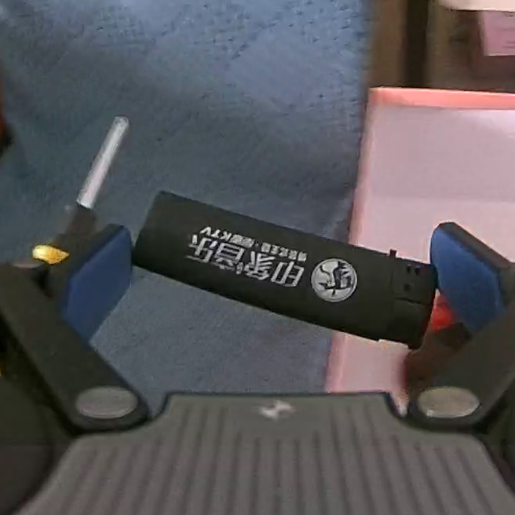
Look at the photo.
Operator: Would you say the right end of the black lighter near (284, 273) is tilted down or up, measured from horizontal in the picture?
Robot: Down
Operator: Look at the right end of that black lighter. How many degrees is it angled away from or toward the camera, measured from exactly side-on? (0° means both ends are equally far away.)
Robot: 6° toward
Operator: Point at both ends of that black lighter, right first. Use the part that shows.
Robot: (431, 314) and (140, 224)
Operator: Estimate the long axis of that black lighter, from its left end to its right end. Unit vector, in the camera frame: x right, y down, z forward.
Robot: x=0.94, y=0.30, z=-0.15
